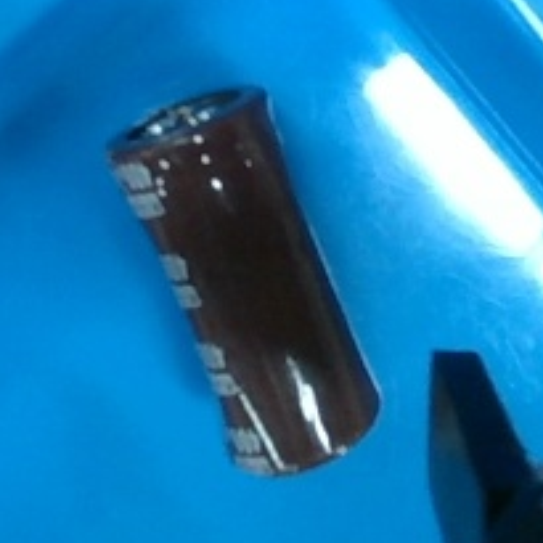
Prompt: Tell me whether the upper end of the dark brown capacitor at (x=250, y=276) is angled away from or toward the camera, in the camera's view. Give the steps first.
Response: Ends: upper (x=183, y=100); lower (x=322, y=465)
Axis, lower to upper (right, down, forward): [-0.34, -0.87, -0.35]
Result: Toward

